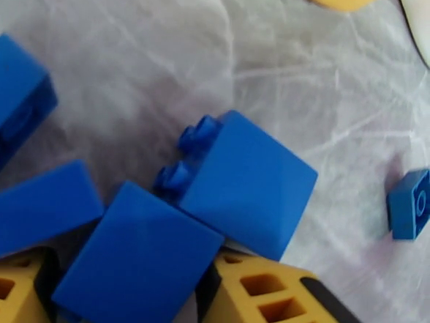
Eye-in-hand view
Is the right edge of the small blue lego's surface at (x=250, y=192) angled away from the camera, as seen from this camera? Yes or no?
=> yes
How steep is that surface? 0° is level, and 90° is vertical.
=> 2 deg
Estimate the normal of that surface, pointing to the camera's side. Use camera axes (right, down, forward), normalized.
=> [0.37, -0.11, -0.92]
